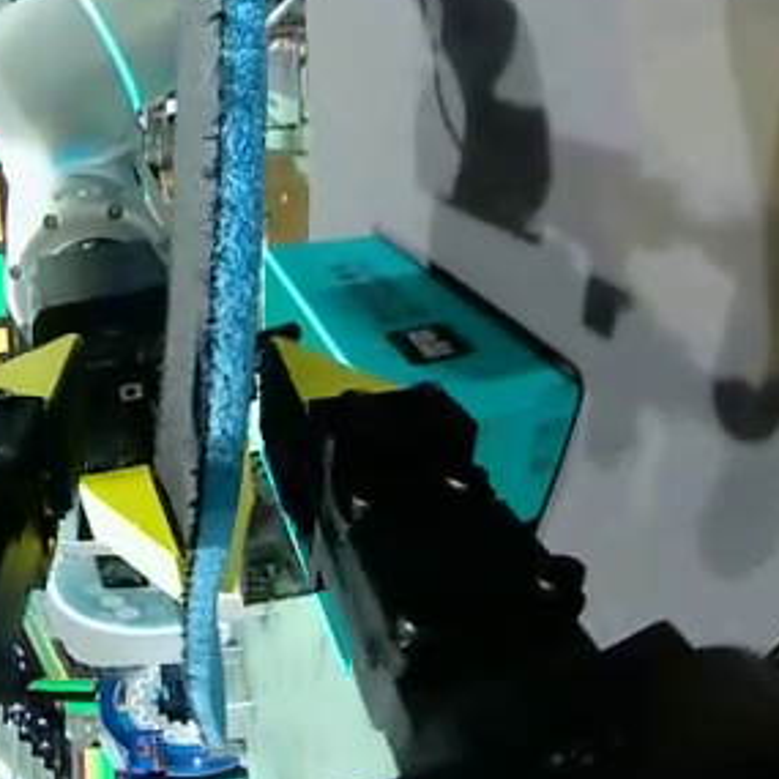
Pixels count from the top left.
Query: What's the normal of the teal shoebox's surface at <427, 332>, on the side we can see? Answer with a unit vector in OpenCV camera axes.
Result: x=0.07, y=-0.82, z=-0.56
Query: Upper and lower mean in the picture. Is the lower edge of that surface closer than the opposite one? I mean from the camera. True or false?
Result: true
